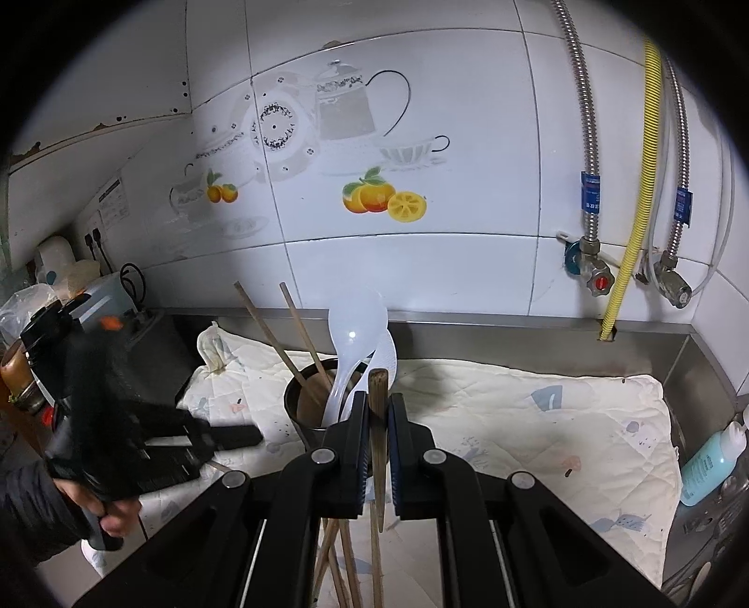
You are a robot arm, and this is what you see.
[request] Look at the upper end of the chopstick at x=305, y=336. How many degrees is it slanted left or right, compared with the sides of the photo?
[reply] left by 25°
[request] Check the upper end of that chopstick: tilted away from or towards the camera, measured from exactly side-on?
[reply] away
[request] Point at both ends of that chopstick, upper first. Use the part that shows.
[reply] x=281, y=282 and x=331, y=389
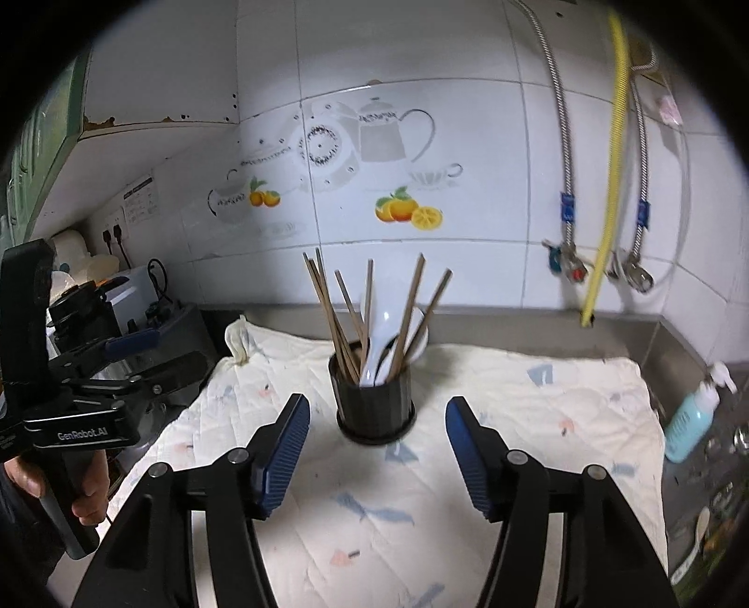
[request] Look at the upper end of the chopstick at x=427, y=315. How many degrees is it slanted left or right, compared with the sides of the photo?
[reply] right by 26°
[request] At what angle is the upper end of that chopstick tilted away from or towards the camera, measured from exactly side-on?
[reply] towards by 8°
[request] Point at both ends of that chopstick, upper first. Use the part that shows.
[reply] x=449, y=269 and x=405, y=361
